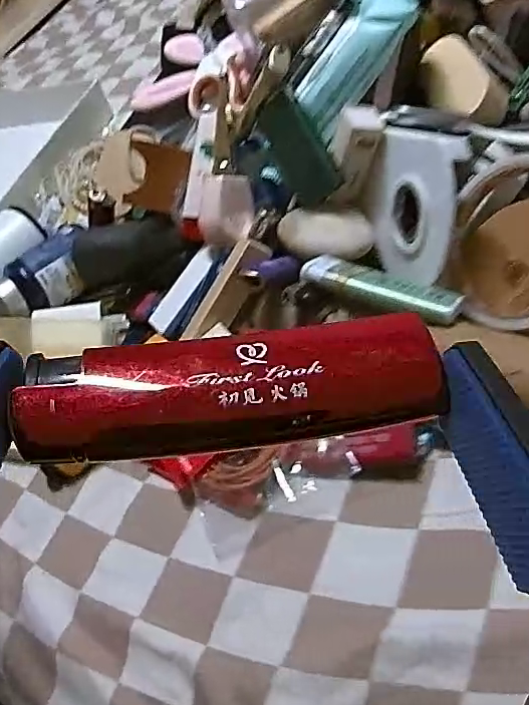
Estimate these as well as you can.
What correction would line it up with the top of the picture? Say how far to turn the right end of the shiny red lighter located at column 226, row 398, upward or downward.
turn it 7 deg downward
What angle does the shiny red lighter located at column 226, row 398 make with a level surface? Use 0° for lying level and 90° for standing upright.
21 deg
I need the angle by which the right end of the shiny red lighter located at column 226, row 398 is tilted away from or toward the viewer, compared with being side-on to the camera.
1 deg away from the viewer
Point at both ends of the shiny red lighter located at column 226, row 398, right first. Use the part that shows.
column 443, row 361 and column 8, row 417
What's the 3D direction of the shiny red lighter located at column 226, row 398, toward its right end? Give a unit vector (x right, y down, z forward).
[0.99, -0.14, 0.09]
